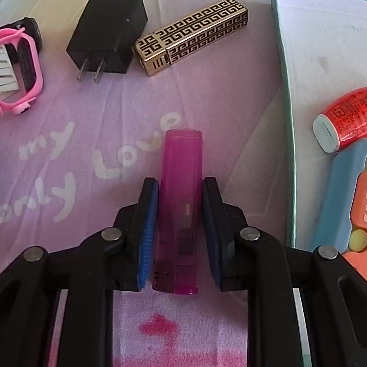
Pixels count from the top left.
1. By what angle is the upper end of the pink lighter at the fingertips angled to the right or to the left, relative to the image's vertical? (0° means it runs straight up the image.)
to the right by 6 deg
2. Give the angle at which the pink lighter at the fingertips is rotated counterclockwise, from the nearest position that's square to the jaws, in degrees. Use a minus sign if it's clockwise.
-7
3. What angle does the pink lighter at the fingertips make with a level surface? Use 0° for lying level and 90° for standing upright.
4 deg
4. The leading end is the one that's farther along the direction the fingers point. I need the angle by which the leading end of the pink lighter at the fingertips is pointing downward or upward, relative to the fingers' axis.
upward by 51 deg
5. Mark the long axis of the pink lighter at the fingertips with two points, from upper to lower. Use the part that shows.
(x=187, y=129) and (x=170, y=293)
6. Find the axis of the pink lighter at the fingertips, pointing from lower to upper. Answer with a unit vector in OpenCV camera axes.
(0.09, -0.98, 0.16)
